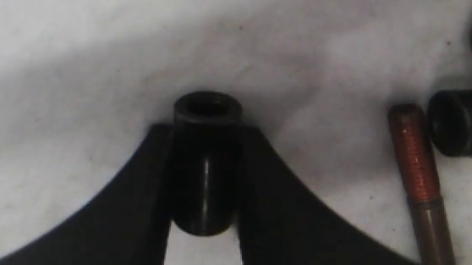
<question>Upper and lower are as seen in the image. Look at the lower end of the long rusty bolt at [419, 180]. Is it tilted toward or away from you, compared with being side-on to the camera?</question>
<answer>Away from me</answer>
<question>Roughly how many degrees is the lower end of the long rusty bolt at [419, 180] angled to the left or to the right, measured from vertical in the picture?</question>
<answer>To the right by 12 degrees</answer>
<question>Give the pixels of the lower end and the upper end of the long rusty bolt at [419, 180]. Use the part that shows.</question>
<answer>[437, 264] and [402, 104]</answer>
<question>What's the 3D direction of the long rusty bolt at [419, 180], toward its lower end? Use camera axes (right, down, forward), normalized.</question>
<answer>x=0.29, y=0.84, z=0.46</answer>
